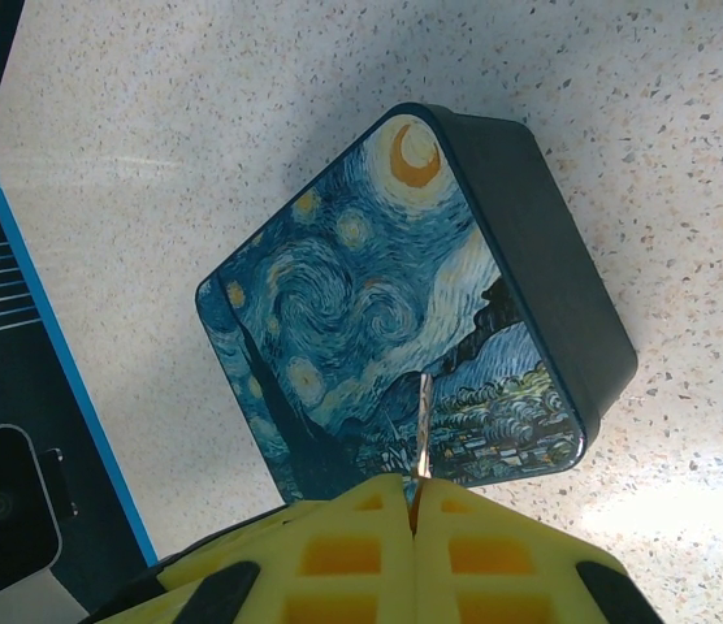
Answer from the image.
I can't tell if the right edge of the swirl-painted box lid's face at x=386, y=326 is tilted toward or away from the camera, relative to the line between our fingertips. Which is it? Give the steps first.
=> Normal (right, down, forward): x=-0.66, y=0.25, z=-0.71
Line between the fingertips: x=0.99, y=-0.01, z=-0.10
Result: Toward.
